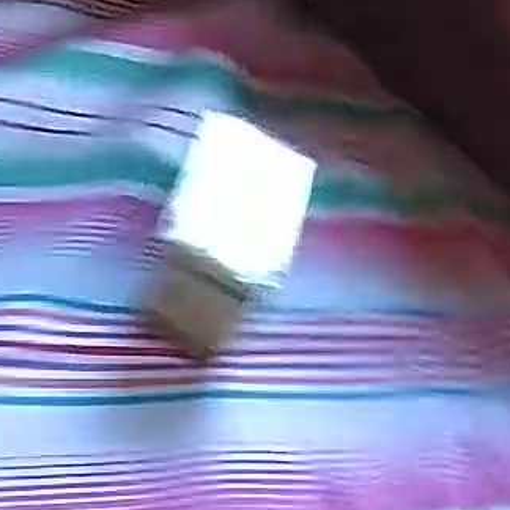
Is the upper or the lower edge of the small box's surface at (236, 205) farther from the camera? the upper edge
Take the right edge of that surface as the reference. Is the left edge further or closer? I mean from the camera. closer
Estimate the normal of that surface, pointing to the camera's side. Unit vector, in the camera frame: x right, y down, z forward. (0.44, -0.66, -0.61)
